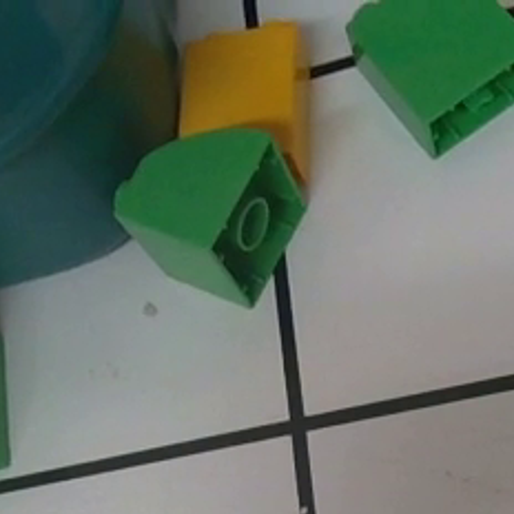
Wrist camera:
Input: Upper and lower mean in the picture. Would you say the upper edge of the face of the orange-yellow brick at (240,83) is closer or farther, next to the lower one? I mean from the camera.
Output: Farther.
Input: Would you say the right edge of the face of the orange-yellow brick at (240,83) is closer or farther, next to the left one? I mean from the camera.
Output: Closer.
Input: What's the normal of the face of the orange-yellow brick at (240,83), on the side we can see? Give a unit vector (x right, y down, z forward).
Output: x=-0.29, y=-0.54, z=-0.79
